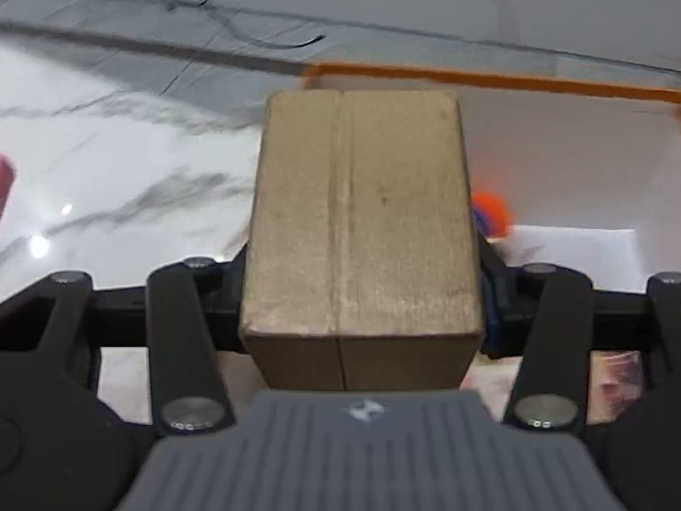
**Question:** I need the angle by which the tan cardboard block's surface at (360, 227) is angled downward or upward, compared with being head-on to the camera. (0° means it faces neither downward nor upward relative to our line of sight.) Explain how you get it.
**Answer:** Normal (right, down, forward): (-0.07, -0.44, -0.90)
Result: 28 deg up.

